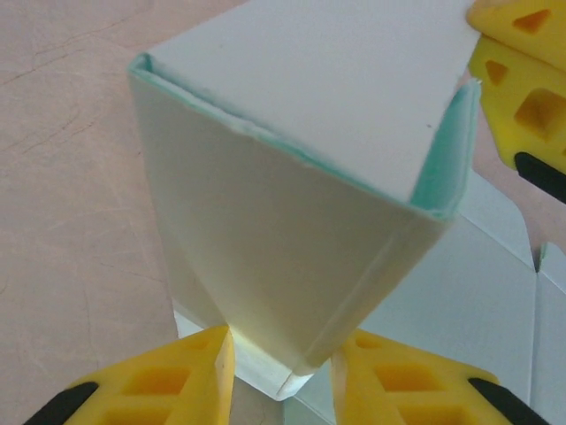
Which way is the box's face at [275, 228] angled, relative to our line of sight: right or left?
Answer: Left
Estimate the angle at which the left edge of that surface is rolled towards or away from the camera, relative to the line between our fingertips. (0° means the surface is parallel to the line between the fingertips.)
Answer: 27 degrees away from the camera
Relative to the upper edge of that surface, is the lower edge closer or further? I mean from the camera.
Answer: Further
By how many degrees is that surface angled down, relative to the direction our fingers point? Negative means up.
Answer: 18
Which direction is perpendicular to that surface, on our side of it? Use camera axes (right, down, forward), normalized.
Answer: (-0.44, 0.63, -0.64)
